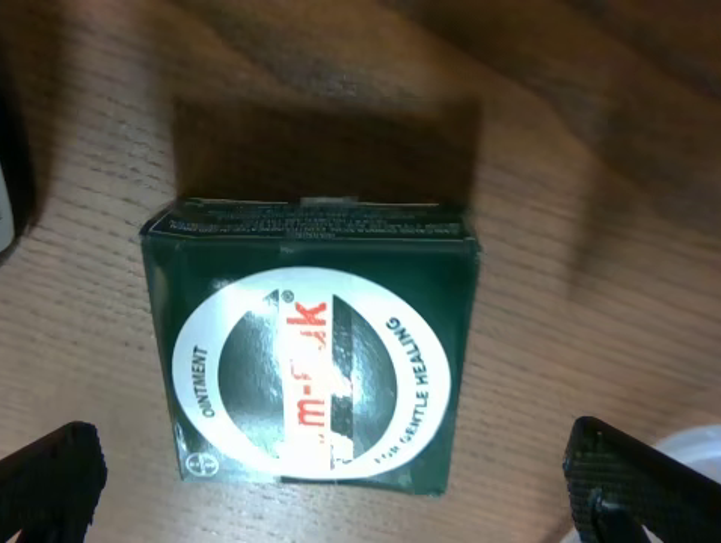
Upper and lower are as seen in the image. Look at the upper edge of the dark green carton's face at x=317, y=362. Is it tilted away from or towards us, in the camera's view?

towards

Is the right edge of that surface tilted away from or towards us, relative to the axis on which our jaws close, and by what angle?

towards by 3°

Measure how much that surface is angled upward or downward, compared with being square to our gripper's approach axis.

down by 2°

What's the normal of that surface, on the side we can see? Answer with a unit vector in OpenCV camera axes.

(0.00, 0.46, -0.89)

